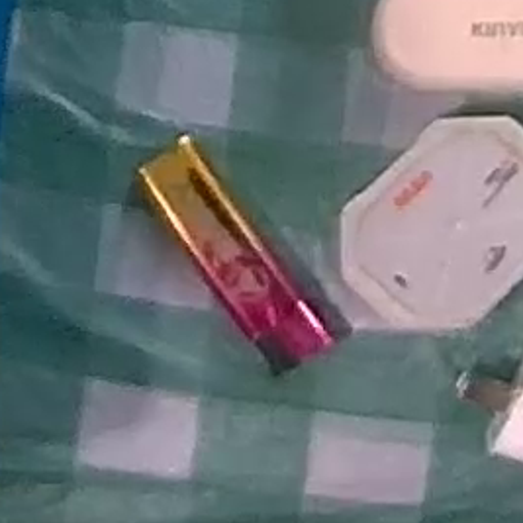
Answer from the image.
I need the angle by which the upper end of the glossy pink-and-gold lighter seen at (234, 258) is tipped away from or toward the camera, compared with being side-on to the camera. 1 deg toward
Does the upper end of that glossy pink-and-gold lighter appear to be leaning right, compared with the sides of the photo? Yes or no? no
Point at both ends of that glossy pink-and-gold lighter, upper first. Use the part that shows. (155, 154) and (315, 359)
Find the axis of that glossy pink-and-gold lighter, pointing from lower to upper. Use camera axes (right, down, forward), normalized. [-0.59, -0.81, -0.03]
